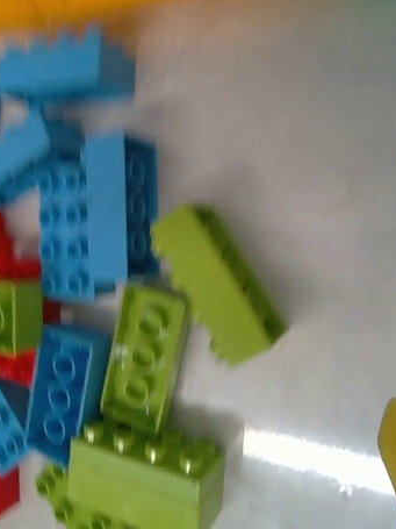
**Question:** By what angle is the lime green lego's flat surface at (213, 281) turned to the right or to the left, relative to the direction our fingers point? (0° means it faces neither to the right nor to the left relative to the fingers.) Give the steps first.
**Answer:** Normal (right, down, forward): [-0.34, 0.06, -0.94]
Fingers: [-0.10, -0.47, 0.88]
Result: 28 degrees left.

